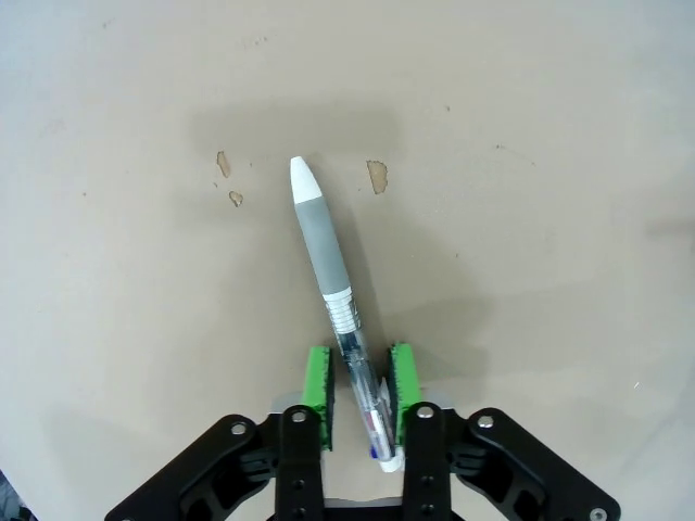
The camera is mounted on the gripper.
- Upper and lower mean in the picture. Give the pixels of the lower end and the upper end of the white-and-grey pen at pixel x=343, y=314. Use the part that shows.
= x=391, y=470 and x=296, y=157
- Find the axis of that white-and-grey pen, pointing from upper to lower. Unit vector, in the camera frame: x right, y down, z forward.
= x=0.27, y=0.94, z=0.20
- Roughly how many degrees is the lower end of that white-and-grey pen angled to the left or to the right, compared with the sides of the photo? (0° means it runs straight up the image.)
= 17° right.
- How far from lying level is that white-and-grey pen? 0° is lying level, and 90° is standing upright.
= 1°.
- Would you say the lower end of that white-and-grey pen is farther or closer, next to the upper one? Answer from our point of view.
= Farther.
